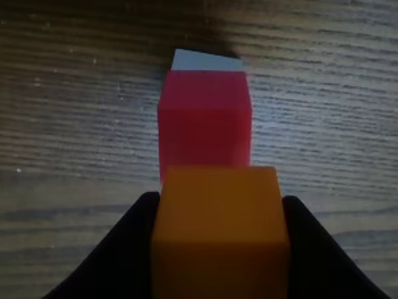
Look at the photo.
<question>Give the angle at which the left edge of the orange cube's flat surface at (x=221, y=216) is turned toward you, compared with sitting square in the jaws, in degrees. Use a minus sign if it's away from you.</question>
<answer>1</answer>
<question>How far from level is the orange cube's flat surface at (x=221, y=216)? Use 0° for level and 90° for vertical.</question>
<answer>87 degrees</answer>
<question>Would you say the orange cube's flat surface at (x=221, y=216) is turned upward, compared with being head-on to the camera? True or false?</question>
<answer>true</answer>
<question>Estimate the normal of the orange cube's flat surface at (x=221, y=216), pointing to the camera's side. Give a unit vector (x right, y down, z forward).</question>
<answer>x=-0.02, y=-0.84, z=-0.54</answer>
